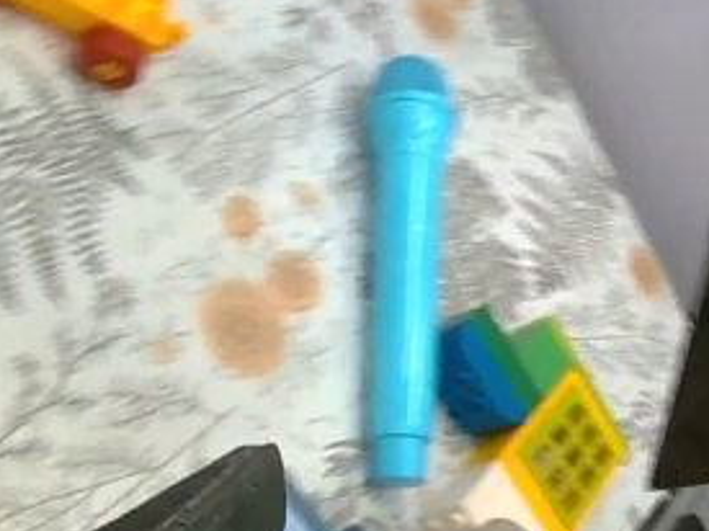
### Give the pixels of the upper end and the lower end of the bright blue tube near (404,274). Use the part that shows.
(407,57) and (402,486)

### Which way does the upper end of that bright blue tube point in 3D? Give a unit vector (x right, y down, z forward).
[0.03, -0.91, 0.41]

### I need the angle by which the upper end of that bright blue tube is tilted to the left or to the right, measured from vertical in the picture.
To the right by 1 deg

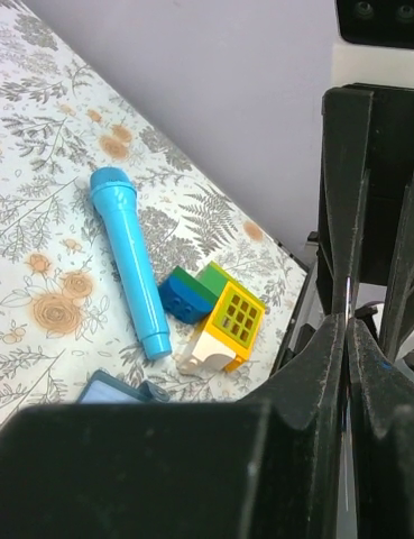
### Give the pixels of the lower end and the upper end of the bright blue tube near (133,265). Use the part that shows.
(161,358) and (105,167)

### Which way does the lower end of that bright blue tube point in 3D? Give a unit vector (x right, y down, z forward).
[0.29, 0.88, -0.38]

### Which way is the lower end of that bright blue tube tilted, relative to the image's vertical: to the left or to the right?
To the right

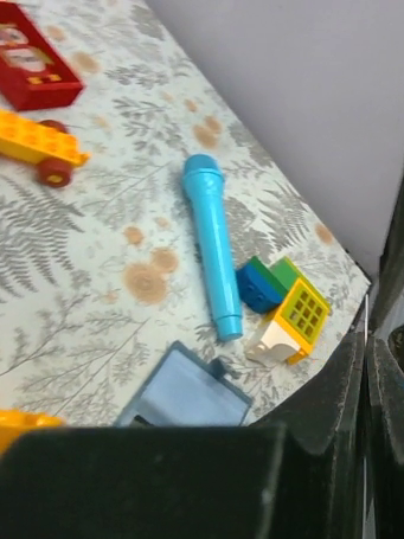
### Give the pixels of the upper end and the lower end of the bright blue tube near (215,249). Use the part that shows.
(199,154) and (231,340)

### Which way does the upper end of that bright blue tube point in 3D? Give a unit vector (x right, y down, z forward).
[-0.13, -0.90, 0.42]

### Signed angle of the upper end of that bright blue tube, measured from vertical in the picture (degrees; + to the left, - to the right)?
10

